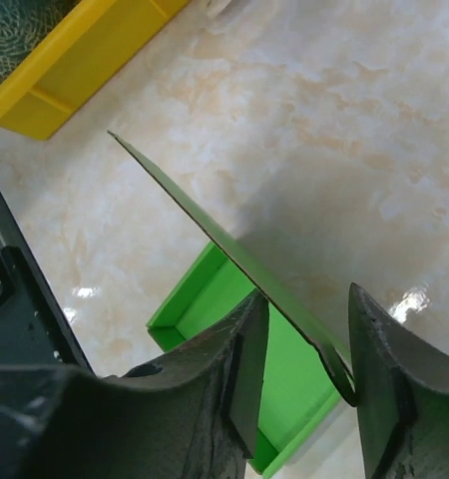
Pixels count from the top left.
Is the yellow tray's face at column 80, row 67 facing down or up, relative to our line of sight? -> down
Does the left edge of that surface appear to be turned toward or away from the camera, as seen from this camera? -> toward
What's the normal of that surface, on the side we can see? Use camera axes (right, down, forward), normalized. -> [0.53, 0.79, -0.31]
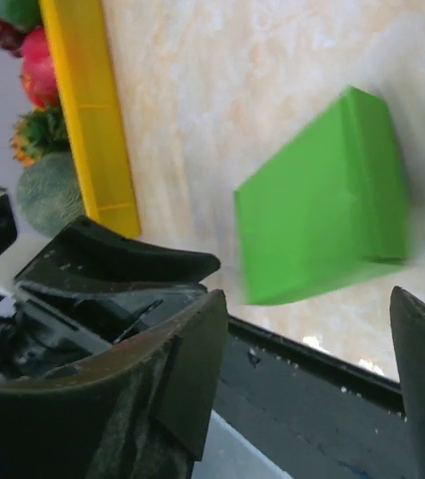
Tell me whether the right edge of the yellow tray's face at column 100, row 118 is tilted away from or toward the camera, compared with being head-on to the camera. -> away
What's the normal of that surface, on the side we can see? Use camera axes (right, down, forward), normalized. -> [0.61, 0.12, -0.78]
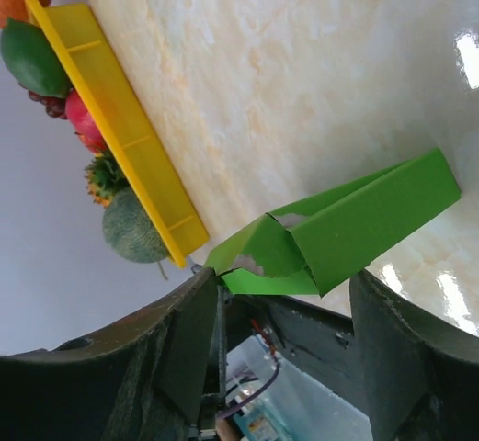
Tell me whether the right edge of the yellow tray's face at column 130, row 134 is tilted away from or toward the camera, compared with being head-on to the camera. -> away
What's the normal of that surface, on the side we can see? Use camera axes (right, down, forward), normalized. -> [0.54, 0.00, -0.84]
